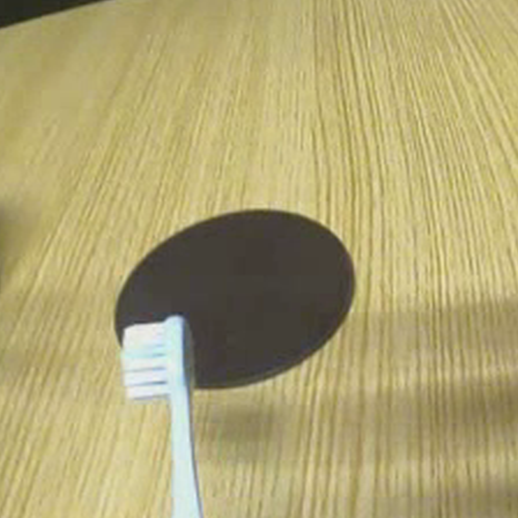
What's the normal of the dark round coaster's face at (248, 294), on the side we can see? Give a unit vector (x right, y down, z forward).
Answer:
[-0.22, -0.71, -0.67]
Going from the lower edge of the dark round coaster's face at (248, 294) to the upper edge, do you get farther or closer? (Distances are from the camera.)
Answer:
farther
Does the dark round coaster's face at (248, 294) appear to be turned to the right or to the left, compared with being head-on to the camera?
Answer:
left
